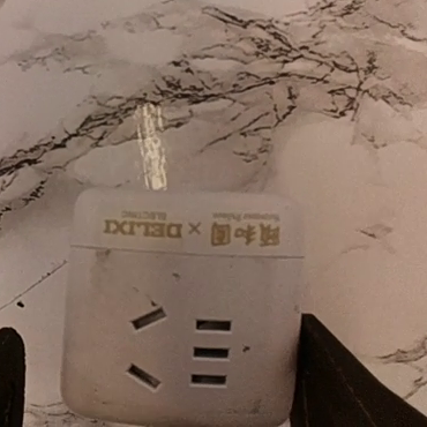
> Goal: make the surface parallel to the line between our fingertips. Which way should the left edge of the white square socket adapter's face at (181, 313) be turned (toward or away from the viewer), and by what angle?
turn it 6 deg toward the viewer
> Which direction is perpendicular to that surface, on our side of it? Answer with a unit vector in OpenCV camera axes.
x=0.06, y=-0.09, z=-0.99
